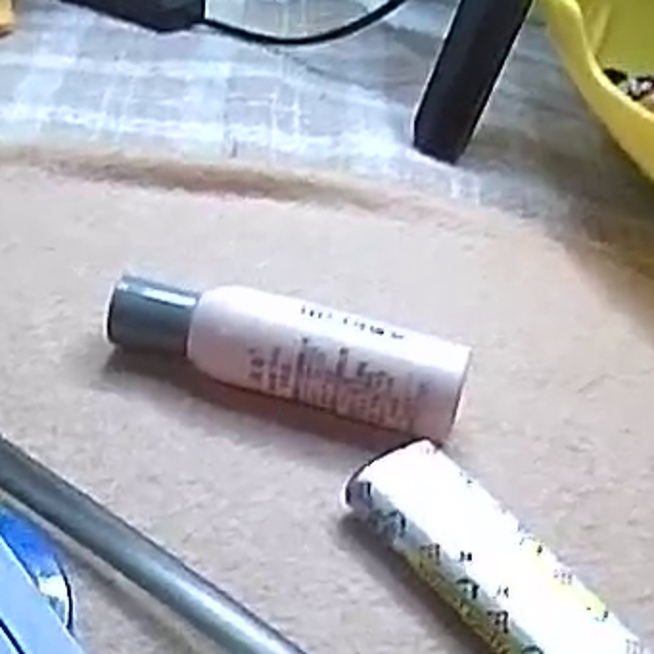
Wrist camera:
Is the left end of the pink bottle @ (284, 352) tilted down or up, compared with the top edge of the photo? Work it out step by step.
Ends: left (105, 309); right (460, 405)
Result: up
